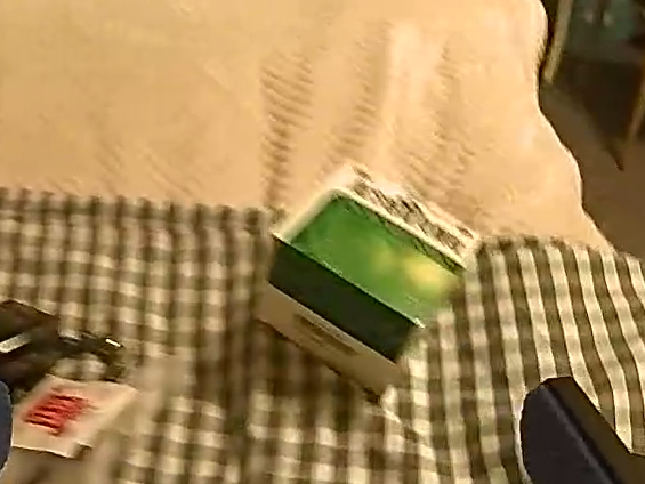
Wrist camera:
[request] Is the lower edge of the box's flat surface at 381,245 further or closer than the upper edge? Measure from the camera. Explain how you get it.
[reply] Normal (right, down, forward): (0.15, -0.60, -0.78)
Result: Closer.
